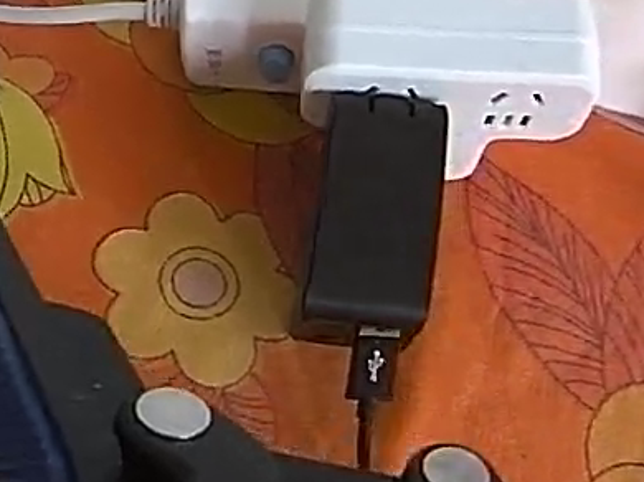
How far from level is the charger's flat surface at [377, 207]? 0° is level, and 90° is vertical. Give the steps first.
Normal (right, down, forward): x=0.09, y=-0.33, z=-0.94
Up: x=0.17, y=-0.60, z=-0.78
Result: 19°
